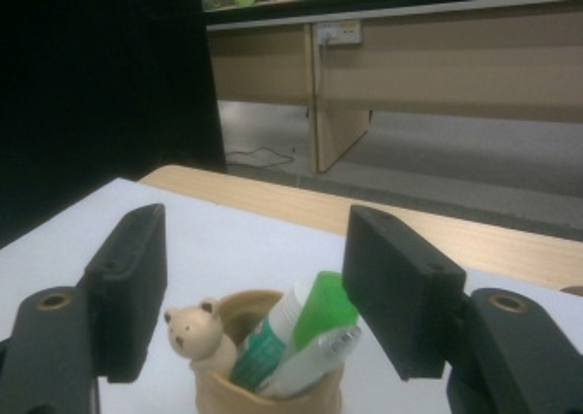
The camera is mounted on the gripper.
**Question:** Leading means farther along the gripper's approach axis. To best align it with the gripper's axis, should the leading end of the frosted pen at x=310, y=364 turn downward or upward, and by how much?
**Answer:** Turn it upward by 56°

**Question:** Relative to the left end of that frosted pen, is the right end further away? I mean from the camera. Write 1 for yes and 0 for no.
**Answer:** 0

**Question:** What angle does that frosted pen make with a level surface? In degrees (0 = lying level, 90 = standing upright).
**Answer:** 61°

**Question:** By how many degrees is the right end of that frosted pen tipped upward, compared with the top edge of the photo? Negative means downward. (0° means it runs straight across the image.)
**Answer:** 35

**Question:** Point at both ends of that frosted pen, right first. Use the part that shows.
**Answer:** x=359, y=329 and x=261, y=399

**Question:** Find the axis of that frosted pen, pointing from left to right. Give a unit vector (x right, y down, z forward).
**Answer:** x=0.34, y=-0.60, z=-0.72

